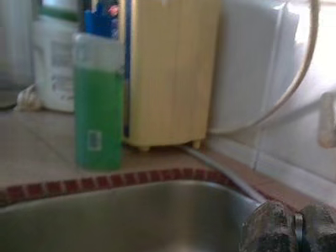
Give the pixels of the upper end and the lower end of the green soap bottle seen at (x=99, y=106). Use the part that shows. (x=98, y=36) and (x=100, y=170)
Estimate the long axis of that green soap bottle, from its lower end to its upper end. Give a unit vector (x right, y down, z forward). [0.08, -0.98, -0.17]
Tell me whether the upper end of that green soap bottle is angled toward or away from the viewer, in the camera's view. toward
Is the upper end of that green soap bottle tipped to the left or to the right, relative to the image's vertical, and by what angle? left by 1 deg
